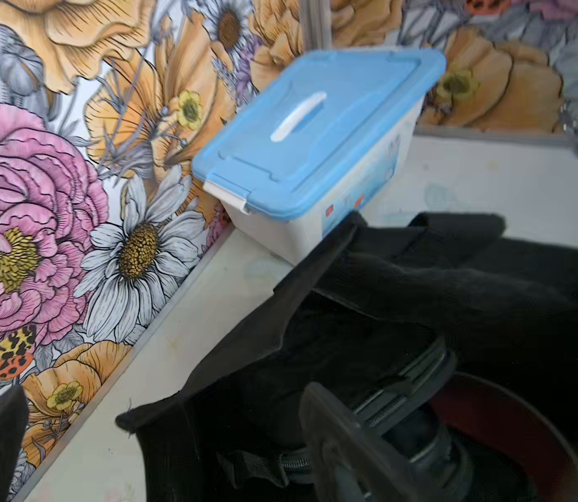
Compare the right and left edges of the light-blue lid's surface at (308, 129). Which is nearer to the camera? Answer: Right.
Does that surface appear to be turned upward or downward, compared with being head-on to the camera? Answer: Up.
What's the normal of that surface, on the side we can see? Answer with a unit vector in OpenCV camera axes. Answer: (-0.14, -0.56, -0.81)
